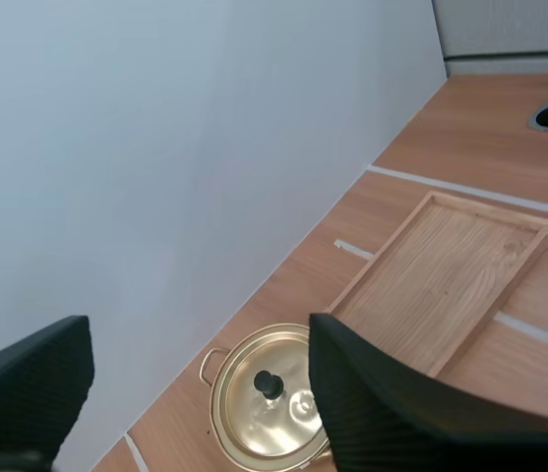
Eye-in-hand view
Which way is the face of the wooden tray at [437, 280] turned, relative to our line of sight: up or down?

up

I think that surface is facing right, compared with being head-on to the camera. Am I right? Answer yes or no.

no

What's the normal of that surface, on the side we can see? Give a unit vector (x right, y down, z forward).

(-0.44, -0.62, -0.65)

